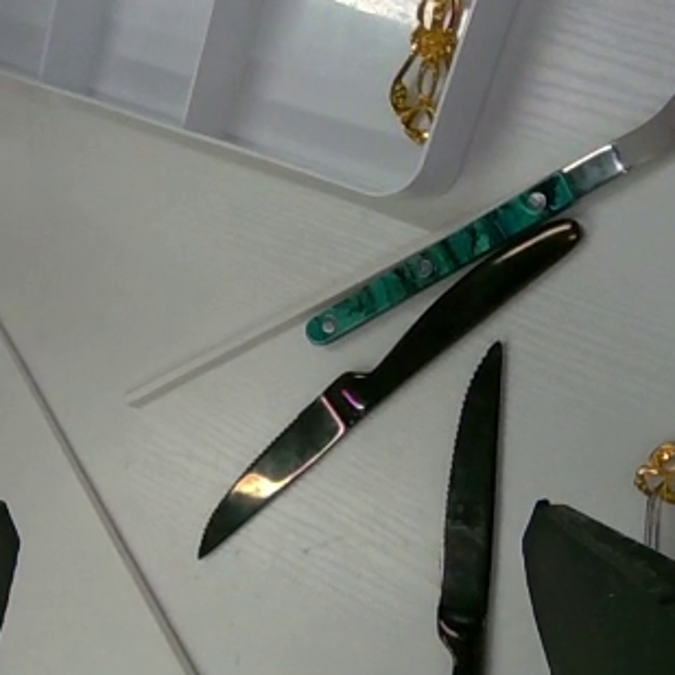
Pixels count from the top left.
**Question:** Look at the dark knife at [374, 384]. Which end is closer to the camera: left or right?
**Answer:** the right end

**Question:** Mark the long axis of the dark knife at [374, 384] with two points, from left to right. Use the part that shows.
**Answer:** [188, 542] and [571, 216]

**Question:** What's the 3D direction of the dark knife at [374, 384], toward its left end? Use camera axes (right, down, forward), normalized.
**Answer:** [-0.68, 0.62, 0.40]

